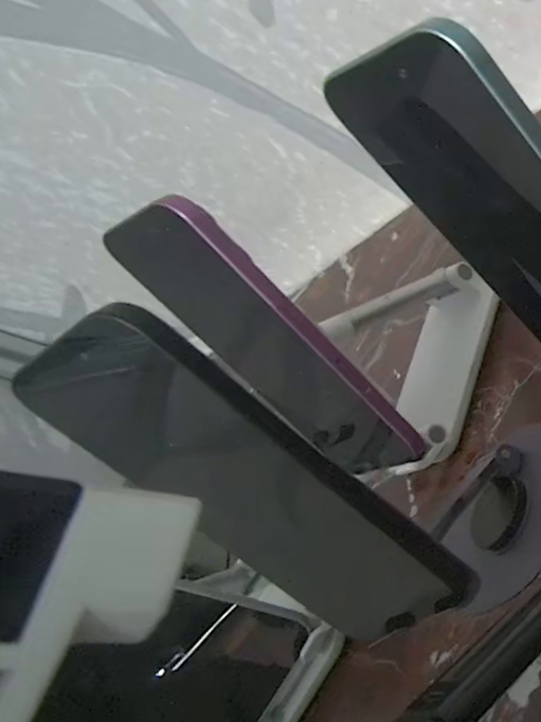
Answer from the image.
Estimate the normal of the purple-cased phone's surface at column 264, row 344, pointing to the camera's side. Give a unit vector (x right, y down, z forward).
x=-0.66, y=0.62, z=-0.43
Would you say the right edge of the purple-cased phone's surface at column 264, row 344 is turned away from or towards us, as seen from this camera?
Towards
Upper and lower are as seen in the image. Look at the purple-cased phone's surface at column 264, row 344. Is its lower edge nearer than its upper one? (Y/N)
N
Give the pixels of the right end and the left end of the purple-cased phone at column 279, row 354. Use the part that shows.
column 401, row 472 and column 133, row 213
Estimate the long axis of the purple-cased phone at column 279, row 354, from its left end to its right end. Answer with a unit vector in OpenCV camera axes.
x=0.64, y=0.76, z=0.11
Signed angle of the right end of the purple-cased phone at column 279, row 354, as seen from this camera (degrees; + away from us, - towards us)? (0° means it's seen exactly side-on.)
7
